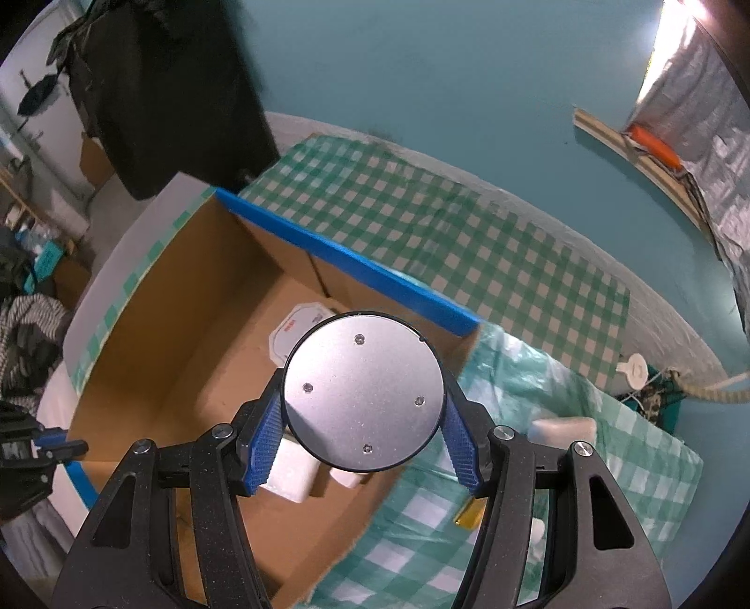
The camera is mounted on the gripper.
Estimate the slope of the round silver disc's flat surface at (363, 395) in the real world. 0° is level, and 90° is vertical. 10 deg.
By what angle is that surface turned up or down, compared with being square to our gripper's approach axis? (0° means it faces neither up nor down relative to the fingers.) 27 deg up.
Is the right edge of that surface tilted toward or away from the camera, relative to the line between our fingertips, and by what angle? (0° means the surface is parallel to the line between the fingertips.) 1 deg toward the camera.
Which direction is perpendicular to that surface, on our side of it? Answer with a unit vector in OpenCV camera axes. [0.03, -0.21, -0.98]
